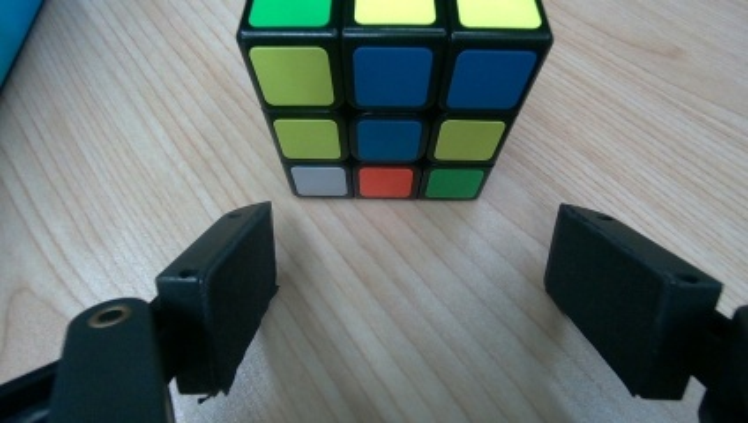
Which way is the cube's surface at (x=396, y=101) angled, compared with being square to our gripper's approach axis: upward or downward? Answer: Downward.
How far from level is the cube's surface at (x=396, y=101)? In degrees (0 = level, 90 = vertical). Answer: 89 degrees.
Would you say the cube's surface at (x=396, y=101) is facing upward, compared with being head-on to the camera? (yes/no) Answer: No.
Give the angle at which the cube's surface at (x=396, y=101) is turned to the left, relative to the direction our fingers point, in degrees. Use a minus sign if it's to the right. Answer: 1
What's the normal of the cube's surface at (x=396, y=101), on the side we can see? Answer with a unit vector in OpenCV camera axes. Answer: [-0.01, 0.88, -0.48]
